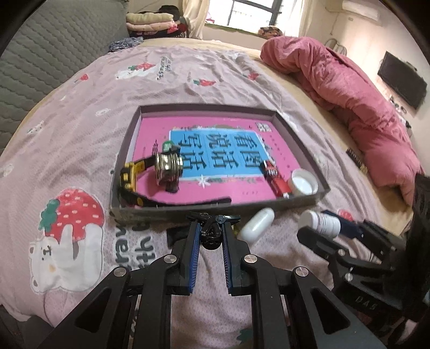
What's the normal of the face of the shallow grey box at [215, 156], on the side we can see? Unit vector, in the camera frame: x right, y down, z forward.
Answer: x=0.15, y=-0.63, z=-0.77
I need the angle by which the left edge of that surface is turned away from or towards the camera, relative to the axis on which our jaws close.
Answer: Towards the camera by 7°
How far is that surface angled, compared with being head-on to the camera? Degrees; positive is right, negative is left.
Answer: 12
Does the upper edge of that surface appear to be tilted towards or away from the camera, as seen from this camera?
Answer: Away from the camera
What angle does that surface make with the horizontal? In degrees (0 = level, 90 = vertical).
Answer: 3°
